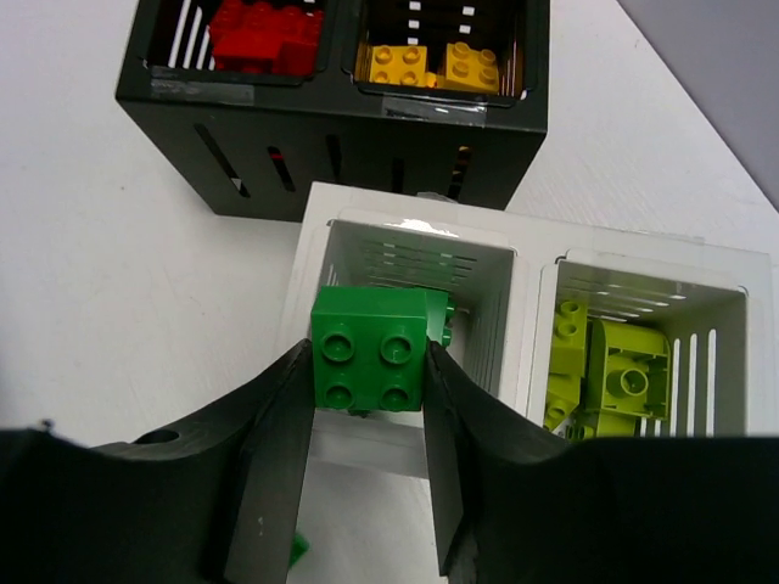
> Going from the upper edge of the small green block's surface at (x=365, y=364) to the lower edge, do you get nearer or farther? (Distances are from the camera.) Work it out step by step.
Normal (right, down, forward): x=-0.03, y=0.32, z=-0.95
Result: Farther
